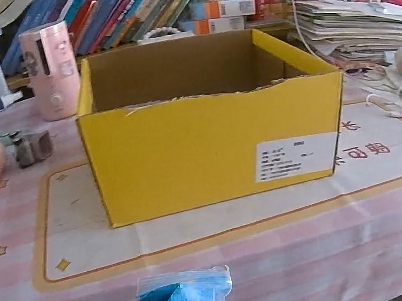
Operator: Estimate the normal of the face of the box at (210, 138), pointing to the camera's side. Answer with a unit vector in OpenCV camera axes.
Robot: (0.26, 0.48, -0.84)
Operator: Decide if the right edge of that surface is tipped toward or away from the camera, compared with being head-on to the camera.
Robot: away
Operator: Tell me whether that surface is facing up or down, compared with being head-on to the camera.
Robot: down
